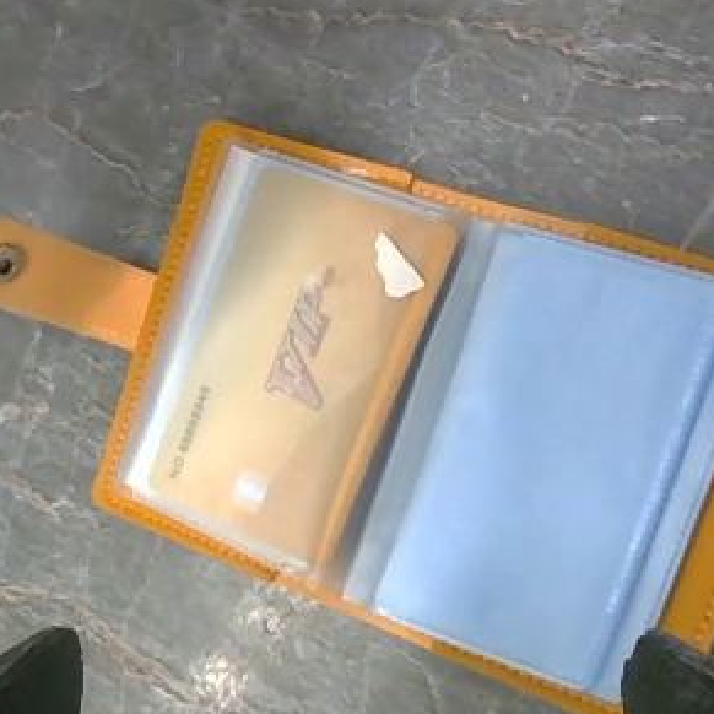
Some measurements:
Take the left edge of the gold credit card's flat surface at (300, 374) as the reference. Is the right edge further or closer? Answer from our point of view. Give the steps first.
Normal (right, down, forward): [-0.32, -0.16, -0.93]
Result: Closer
